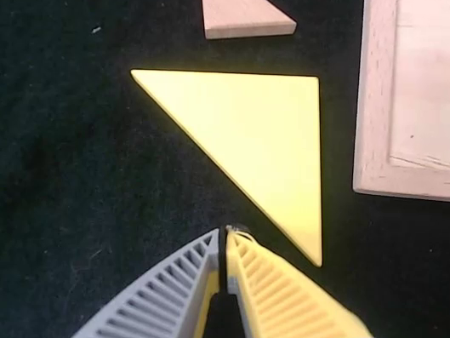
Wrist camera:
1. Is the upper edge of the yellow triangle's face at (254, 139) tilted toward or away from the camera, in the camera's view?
away
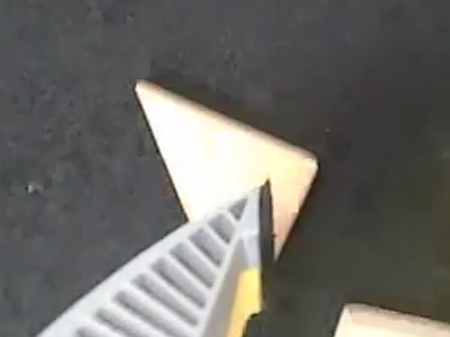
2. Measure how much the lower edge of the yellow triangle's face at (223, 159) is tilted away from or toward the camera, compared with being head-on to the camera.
7 deg away
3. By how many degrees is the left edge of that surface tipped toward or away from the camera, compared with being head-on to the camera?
1 deg away
